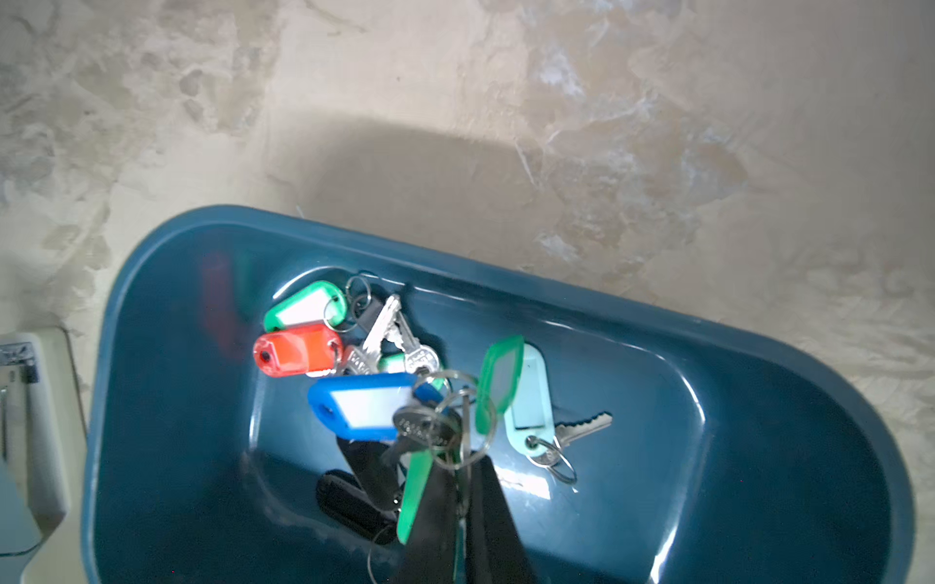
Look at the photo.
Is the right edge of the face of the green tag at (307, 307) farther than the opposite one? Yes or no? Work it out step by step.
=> Normal (right, down, forward): x=-0.18, y=0.12, z=-0.98
Result: no
